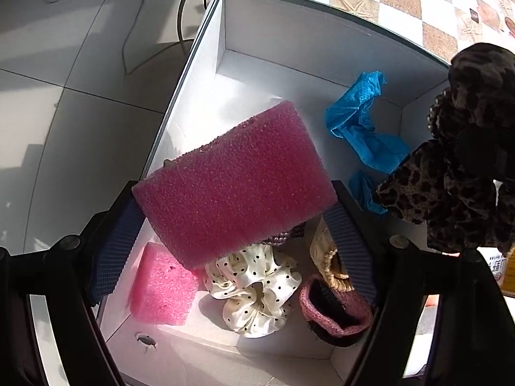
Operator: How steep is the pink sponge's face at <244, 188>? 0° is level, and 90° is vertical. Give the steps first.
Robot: Normal (right, down, forward): x=0.02, y=0.32, z=-0.95
Up: x=0.08, y=0.00, z=-1.00
Result: 19°
